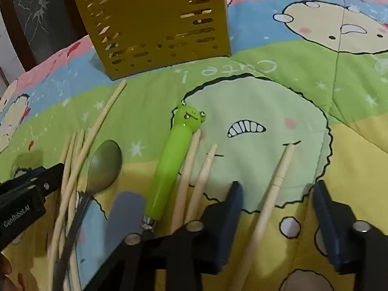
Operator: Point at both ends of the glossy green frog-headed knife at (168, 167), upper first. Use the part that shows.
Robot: (193, 104) and (149, 231)
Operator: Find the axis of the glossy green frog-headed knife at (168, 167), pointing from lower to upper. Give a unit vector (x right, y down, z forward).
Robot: [0.32, -0.87, 0.38]
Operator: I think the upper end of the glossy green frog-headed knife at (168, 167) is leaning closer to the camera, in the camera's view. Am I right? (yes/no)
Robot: No.
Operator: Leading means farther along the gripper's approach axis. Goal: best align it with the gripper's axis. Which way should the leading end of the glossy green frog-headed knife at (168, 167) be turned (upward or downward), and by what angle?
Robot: Turn it 43° down.
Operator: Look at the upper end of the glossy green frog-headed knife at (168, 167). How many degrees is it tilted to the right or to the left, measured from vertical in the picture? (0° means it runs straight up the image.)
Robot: 19° right.
